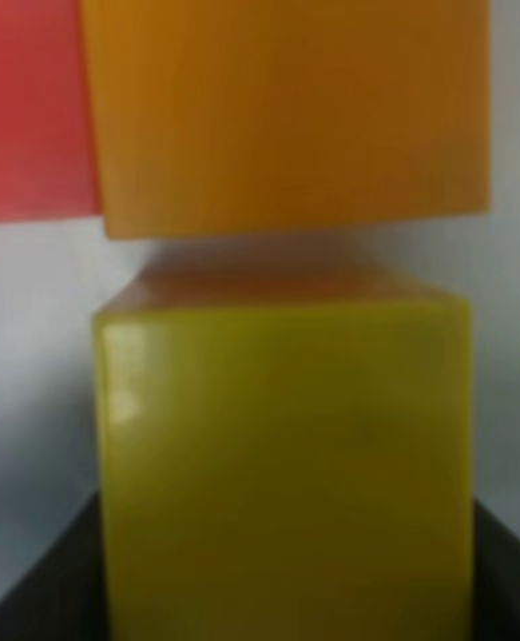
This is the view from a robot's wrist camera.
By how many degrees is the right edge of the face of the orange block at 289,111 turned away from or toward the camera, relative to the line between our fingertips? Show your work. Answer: Normal (right, down, forward): (0.04, 0.16, -0.99)
Line between the fingertips: (1.00, 0.01, 0.06)
Result: 1 degree toward
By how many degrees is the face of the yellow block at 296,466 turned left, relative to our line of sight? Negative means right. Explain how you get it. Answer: Normal (right, down, forward): (0.03, 0.20, -0.98)
Result: -4
